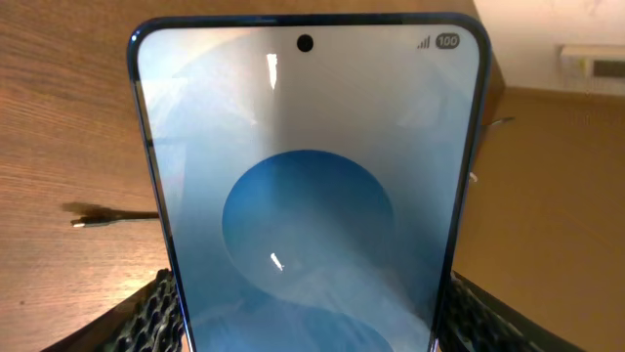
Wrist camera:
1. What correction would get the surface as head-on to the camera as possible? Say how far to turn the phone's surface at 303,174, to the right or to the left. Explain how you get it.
Normal (right, down, forward): (-0.02, 0.35, -0.94)
Result: Turn it 3 degrees right.
